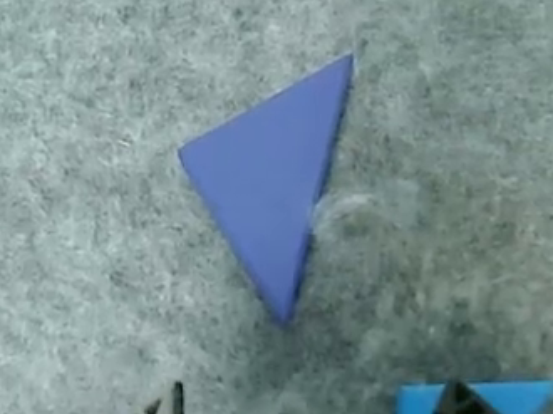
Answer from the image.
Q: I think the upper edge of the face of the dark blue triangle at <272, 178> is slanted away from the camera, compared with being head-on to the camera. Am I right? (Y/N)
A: Y
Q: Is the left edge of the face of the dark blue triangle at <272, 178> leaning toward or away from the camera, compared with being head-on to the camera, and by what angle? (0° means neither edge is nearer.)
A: Away from the camera by 2°.
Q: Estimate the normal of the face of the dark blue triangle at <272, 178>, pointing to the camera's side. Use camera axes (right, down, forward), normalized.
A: [-0.02, -0.35, -0.94]
